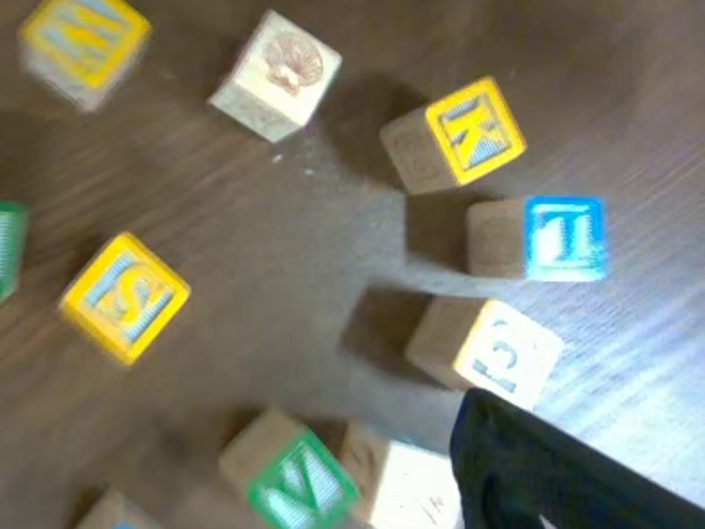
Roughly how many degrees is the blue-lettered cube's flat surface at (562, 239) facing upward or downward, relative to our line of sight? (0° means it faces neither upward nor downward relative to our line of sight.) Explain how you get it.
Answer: Normal (right, down, forward): x=0.42, y=-0.04, z=-0.91
Result: upward by 6 deg
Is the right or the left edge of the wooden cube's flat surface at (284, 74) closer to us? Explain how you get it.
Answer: Normal (right, down, forward): x=0.47, y=-0.02, z=-0.88
Result: the left edge
